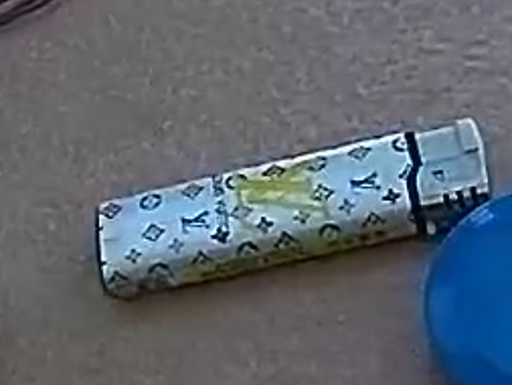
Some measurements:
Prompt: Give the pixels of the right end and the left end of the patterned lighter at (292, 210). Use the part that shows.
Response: (489, 167) and (95, 255)

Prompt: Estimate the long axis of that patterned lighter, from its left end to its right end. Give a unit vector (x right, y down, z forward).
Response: x=0.97, y=-0.22, z=-0.11

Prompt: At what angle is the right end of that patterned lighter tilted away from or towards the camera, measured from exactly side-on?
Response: 5° towards.

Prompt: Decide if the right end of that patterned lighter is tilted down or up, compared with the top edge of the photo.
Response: Up.

